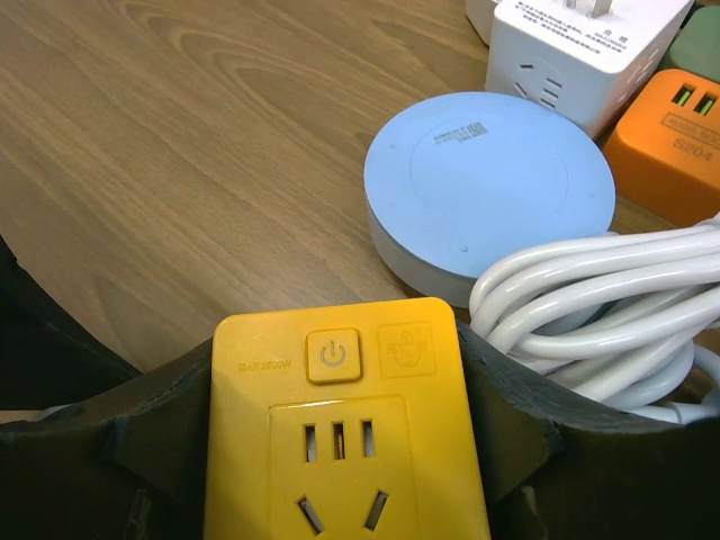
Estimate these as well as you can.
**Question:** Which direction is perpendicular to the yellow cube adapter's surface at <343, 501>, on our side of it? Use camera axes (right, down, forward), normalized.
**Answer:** x=-0.08, y=-0.46, z=-0.89

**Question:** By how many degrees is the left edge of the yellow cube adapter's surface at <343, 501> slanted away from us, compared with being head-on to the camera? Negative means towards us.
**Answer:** 7

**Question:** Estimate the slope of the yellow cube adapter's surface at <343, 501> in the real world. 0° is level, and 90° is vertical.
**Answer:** 7°

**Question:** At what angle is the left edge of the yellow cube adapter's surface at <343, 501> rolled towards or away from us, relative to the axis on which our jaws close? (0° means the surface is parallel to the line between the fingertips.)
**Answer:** away by 4°

